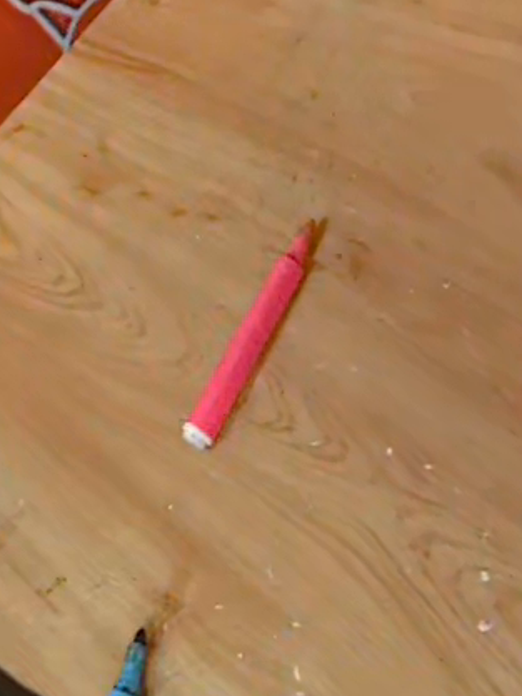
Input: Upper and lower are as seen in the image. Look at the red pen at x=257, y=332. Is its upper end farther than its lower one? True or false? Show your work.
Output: Ends: upper x=319, y=221; lower x=195, y=445
Axis, lower to upper (right, down, forward): [0.49, -0.82, 0.31]
Result: true
